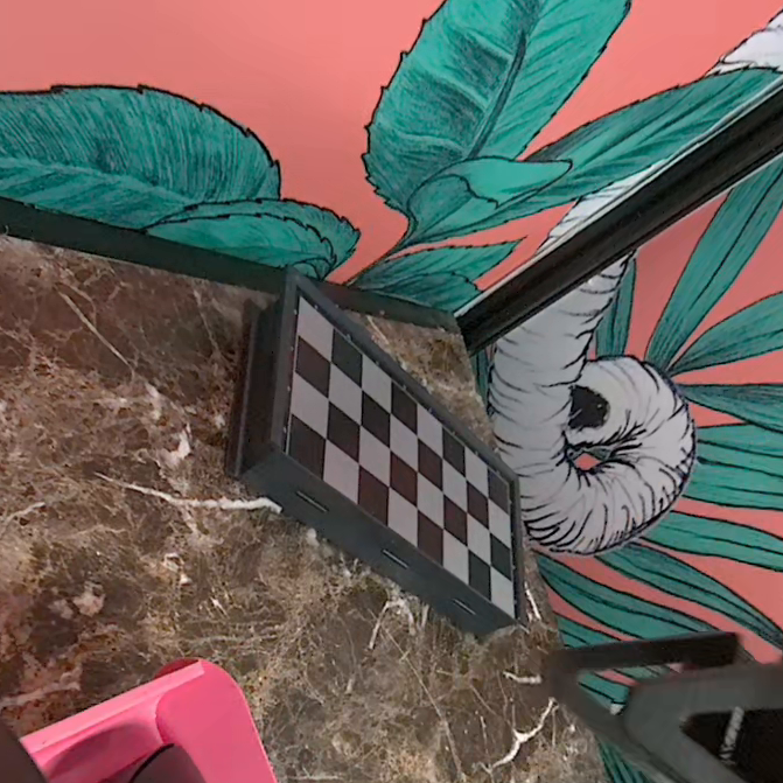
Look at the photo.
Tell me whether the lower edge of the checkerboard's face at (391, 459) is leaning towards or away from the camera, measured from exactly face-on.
towards the camera
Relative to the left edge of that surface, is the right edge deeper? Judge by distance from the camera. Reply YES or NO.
YES
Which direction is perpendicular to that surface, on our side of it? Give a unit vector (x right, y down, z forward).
[0.76, -0.44, -0.48]
